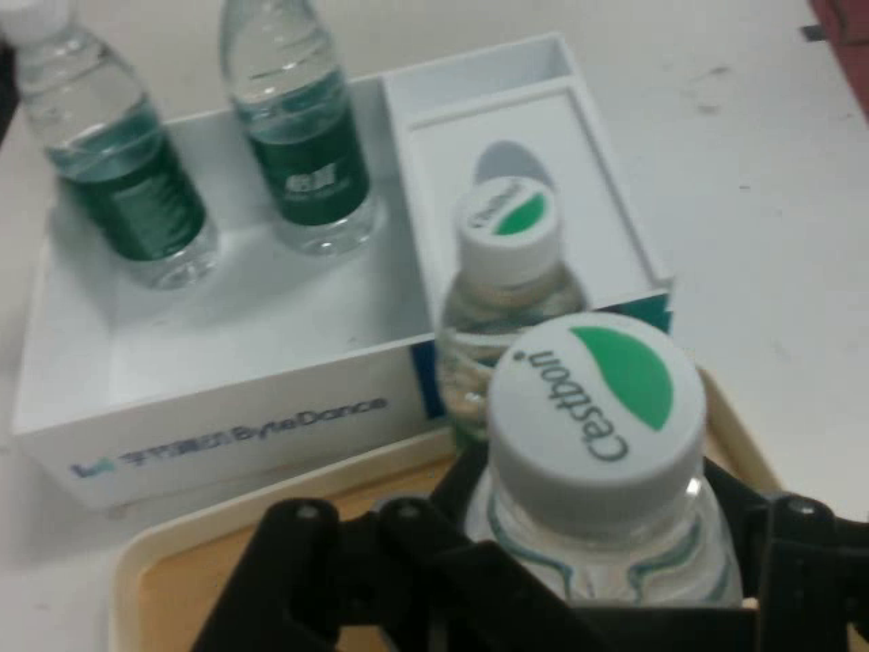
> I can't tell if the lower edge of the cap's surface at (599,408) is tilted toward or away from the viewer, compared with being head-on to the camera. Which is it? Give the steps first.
Normal (right, down, forward): x=-0.14, y=-0.70, z=-0.70
Result: toward
